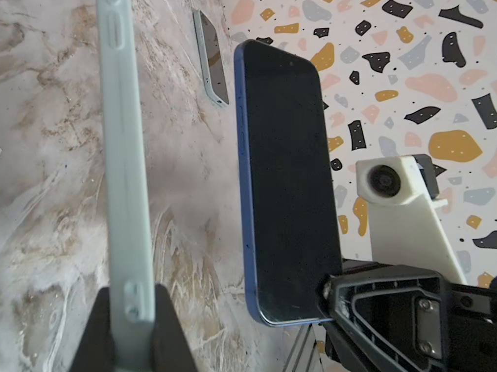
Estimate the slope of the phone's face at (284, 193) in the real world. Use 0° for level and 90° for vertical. 30 degrees
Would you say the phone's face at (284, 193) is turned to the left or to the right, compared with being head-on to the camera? to the right
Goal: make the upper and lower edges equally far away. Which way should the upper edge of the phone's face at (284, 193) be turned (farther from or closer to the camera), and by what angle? turn it 7 degrees closer to the camera
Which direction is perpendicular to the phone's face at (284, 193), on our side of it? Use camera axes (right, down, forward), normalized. (0.70, -0.09, -0.71)
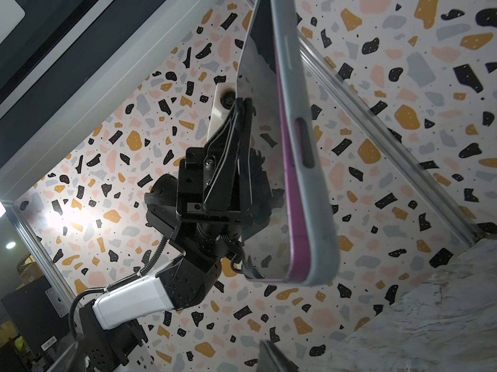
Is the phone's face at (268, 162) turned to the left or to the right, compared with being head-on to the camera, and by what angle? 72 degrees to the left
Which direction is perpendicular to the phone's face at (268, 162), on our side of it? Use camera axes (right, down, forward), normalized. (-0.97, -0.03, -0.25)
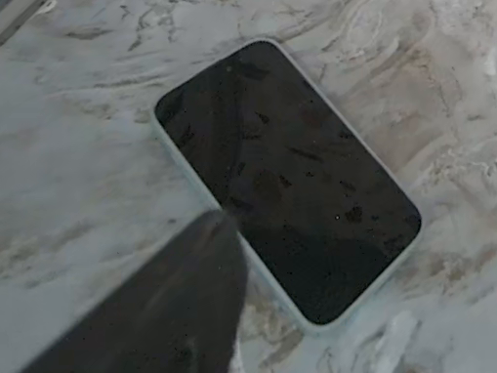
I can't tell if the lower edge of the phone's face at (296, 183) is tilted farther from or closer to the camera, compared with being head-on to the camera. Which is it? closer to the camera
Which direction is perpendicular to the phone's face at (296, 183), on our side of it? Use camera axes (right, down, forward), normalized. (-0.01, -0.44, -0.90)
